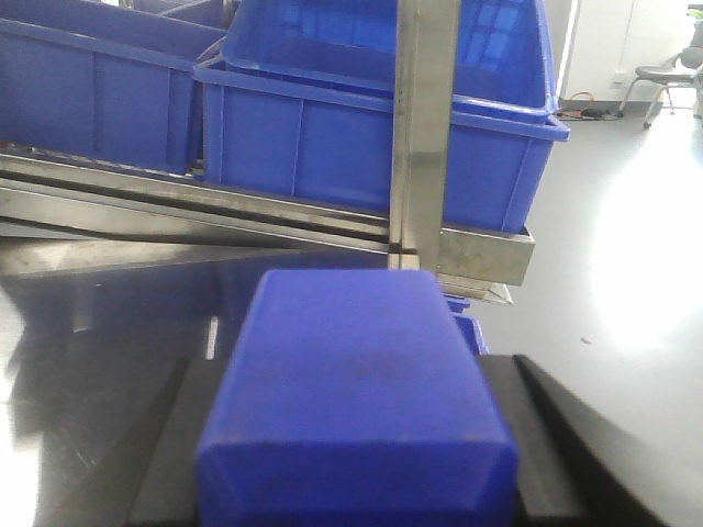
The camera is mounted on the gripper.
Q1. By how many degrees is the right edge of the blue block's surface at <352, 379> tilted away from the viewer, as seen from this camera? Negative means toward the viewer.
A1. -3

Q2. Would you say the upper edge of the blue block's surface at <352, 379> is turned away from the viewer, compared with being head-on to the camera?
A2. Yep

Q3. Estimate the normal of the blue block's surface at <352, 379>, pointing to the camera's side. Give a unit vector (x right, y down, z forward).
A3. [-0.03, -0.91, -0.42]

